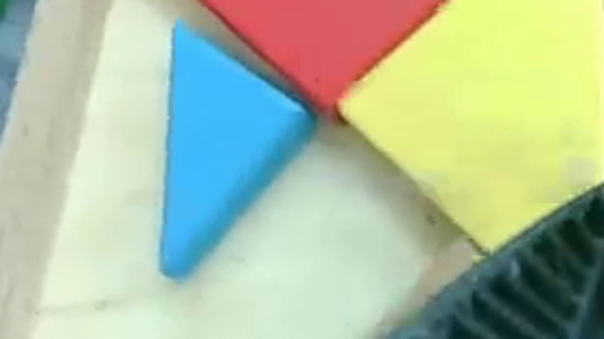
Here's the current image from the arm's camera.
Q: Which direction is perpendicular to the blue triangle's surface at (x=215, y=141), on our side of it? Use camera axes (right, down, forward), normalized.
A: [-0.41, -0.33, -0.85]
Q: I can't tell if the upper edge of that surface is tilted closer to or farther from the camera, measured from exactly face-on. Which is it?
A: farther from the camera
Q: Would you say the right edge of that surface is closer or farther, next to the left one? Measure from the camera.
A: closer
